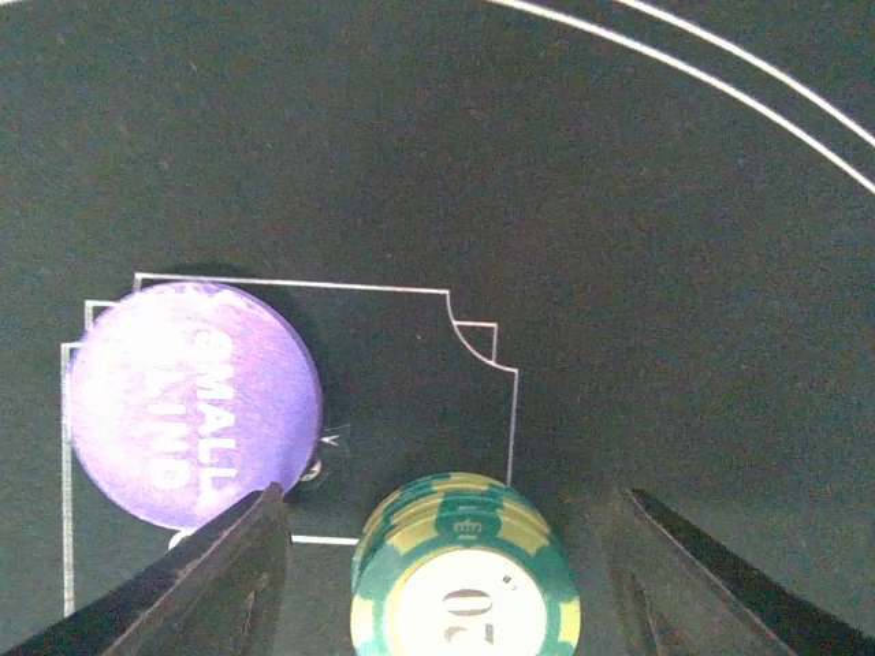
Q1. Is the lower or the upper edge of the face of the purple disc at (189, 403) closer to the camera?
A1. upper

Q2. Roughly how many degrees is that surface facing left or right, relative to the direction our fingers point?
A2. 0 degrees

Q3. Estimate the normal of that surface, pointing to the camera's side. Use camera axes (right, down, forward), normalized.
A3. (-0.02, 0.09, -1.00)

